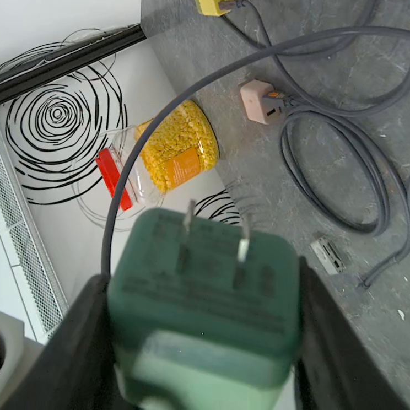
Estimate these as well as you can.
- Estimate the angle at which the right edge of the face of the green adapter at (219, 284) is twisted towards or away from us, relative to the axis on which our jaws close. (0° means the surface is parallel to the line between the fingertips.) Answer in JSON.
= {"direction": "away", "degrees": 7}
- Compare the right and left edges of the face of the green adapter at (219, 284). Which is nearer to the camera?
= The left edge
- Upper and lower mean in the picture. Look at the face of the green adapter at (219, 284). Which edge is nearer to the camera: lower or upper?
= The lower edge
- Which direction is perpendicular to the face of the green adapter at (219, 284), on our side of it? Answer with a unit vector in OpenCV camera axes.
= x=0.12, y=-0.52, z=-0.85
